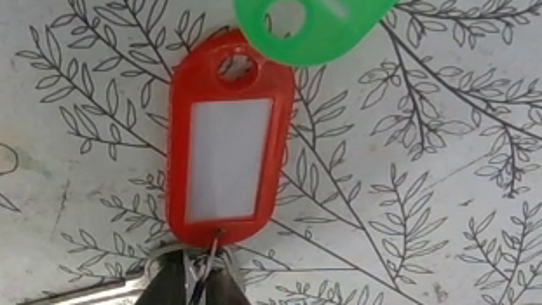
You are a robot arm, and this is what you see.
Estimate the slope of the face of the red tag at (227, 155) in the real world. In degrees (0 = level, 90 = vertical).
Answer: 1 degree
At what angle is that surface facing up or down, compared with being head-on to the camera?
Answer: down by 41 degrees
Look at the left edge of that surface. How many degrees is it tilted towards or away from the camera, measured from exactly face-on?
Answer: towards by 9 degrees
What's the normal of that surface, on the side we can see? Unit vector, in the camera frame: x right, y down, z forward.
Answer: (0.17, 0.65, -0.74)
